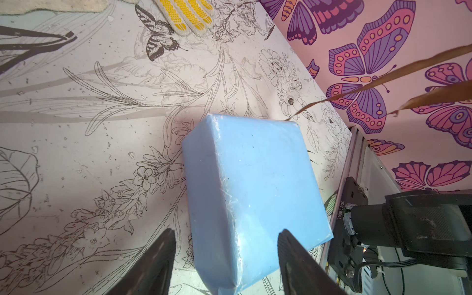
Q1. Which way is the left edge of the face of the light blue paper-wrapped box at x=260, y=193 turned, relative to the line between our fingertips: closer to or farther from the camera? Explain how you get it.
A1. Normal (right, down, forward): [0.56, -0.32, -0.76]
Line between the fingertips: [1.00, 0.00, 0.04]
Result: closer to the camera

